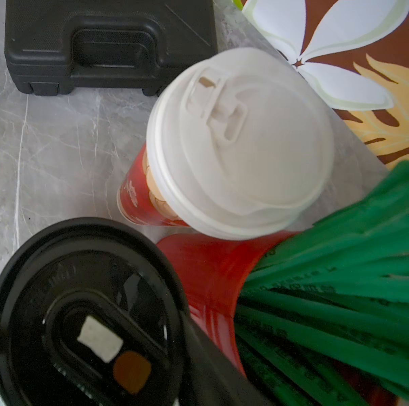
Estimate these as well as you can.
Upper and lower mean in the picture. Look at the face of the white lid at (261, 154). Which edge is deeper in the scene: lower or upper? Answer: the upper edge
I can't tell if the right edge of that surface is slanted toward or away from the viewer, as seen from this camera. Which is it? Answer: away from the viewer
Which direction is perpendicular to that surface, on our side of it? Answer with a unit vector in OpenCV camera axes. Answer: (0.52, -0.20, -0.83)
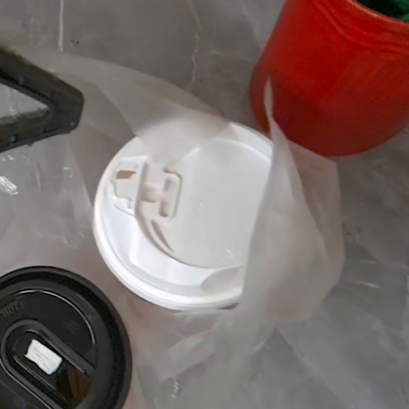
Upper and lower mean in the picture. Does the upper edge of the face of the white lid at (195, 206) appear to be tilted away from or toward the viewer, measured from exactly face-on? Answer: away from the viewer
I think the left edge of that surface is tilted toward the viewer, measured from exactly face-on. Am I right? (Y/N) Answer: Y
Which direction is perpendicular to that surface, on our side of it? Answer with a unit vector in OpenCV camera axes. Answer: (0.16, -0.31, -0.94)
